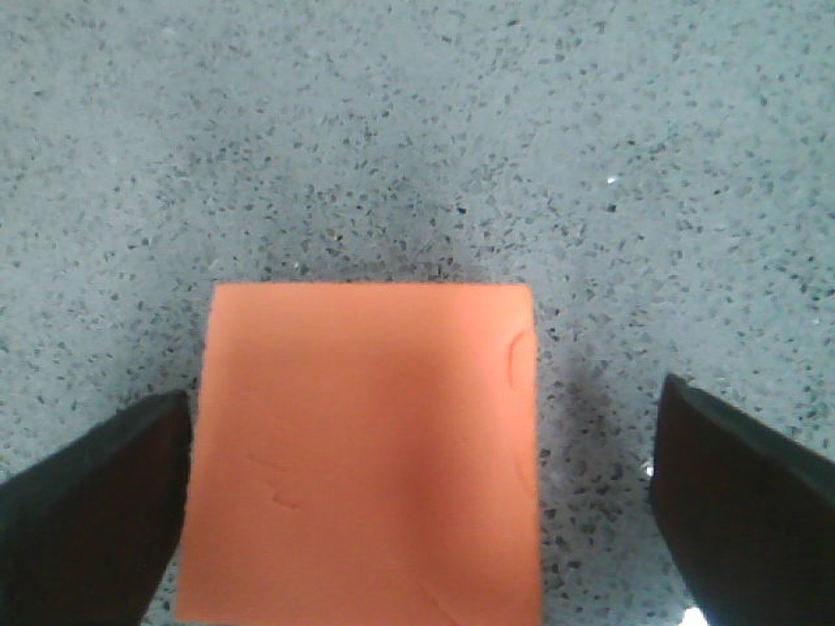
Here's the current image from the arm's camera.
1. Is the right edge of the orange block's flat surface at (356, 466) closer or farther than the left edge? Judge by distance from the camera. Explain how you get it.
Normal (right, down, forward): (-0.13, -0.22, -0.97)
Result: Closer
